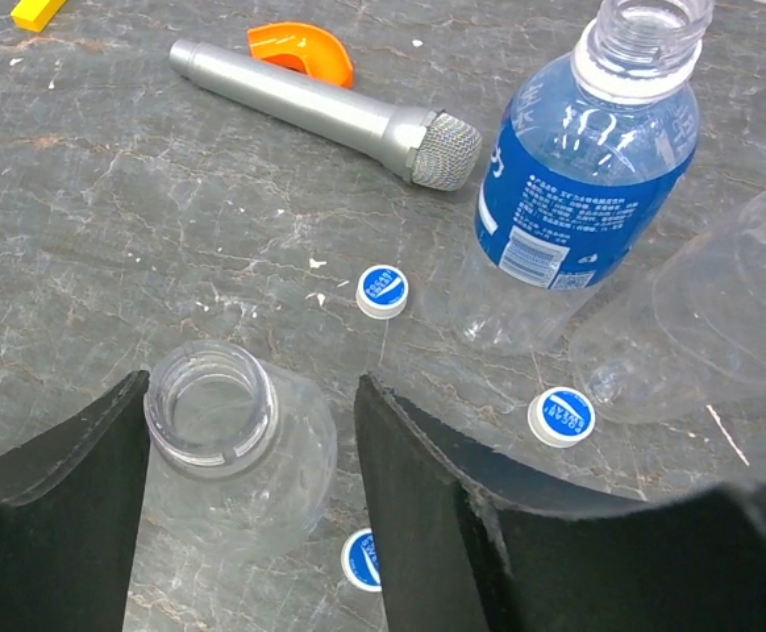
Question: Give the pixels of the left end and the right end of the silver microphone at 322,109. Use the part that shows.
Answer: 170,51 and 473,167

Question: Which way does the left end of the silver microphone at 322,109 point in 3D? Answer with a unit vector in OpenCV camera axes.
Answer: (-0.86, -0.46, 0.21)

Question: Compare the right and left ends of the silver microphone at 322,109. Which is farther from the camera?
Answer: the left end

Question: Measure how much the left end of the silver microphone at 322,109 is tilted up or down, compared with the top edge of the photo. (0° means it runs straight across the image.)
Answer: up by 21°

